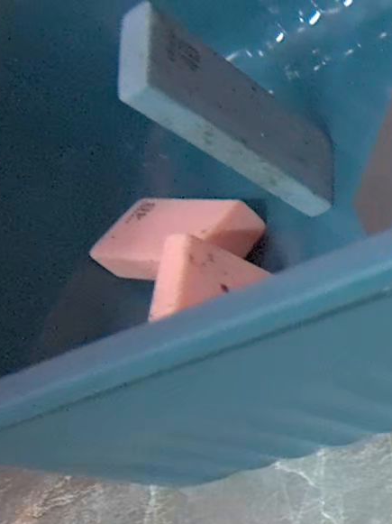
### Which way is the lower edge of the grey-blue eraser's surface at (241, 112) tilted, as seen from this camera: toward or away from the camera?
Toward the camera.

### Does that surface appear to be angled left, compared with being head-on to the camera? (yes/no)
No.

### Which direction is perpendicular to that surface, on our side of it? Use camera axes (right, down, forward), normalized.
[0.53, -0.39, -0.76]

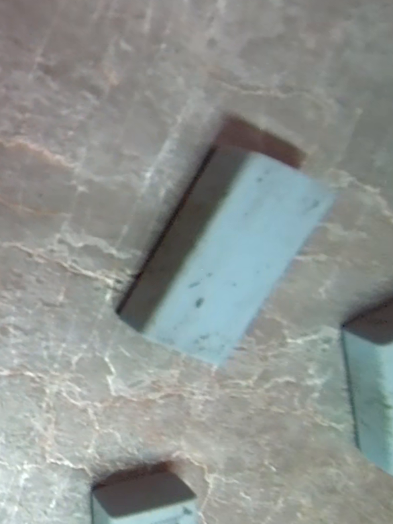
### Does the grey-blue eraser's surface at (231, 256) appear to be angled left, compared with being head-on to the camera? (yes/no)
No.

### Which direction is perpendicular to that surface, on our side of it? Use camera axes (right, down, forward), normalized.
[0.65, 0.35, -0.67]

